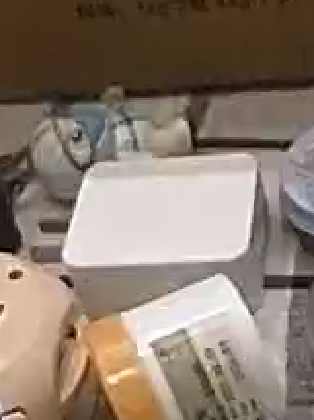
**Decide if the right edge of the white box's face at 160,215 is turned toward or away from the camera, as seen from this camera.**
toward

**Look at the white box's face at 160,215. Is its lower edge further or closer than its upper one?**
closer

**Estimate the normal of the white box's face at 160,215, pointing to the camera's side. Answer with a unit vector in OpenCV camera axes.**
x=-0.22, y=-0.72, z=-0.66

